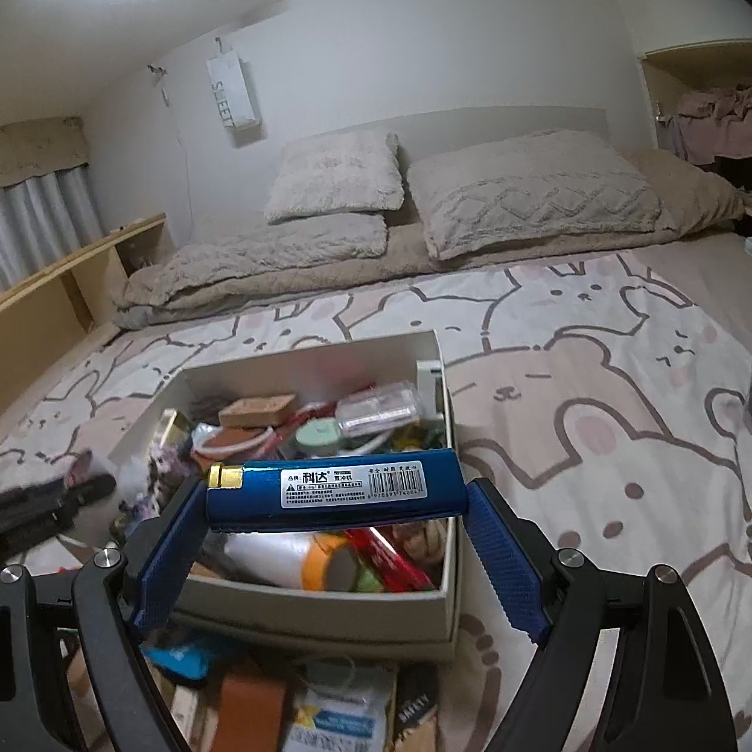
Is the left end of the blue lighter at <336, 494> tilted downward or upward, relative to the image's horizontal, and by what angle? 5° downward
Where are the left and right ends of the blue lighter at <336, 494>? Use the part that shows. <206, 501> and <464, 477>
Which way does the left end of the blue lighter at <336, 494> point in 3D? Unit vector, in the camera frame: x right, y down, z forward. [-0.99, 0.08, -0.15]
